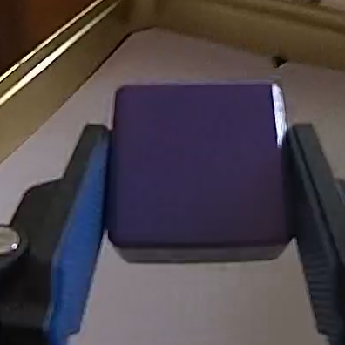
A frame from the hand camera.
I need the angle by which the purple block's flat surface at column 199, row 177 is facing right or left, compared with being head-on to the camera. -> 0°
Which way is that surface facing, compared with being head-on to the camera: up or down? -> up
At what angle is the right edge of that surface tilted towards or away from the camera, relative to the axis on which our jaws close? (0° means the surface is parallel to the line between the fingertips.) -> 1° towards
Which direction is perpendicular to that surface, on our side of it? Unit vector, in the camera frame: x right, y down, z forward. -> x=-0.05, y=-0.34, z=-0.94
